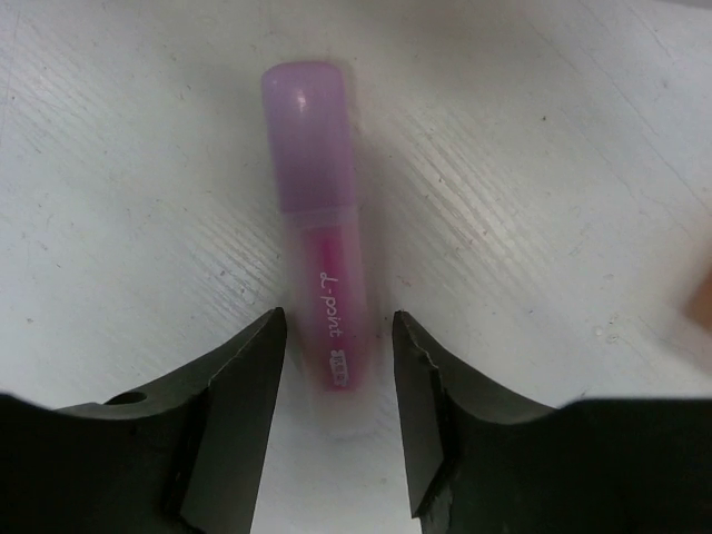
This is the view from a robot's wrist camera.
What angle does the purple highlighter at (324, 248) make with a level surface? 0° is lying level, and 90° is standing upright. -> 6 degrees
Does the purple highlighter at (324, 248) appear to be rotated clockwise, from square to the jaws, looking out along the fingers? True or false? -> False
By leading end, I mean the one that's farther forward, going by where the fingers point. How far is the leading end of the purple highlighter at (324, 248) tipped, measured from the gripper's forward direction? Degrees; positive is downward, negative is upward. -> -58
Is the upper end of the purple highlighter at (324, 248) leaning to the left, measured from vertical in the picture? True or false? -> True
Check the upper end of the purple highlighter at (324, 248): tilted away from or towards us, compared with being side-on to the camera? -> Towards
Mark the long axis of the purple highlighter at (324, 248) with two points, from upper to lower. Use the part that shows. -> (297, 62) and (349, 425)
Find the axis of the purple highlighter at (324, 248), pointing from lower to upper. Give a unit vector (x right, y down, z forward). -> x=-0.11, y=-0.95, z=-0.30
